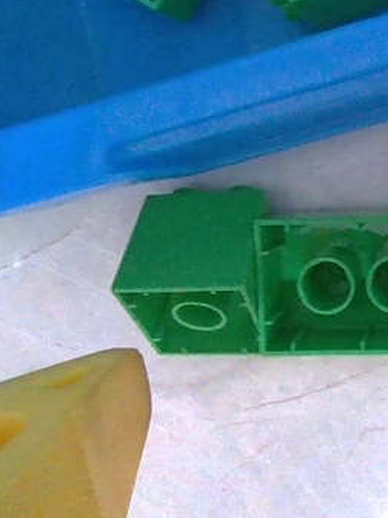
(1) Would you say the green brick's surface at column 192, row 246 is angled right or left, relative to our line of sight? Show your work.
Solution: Normal (right, down, forward): [-0.34, -0.58, -0.74]
Result: Left.
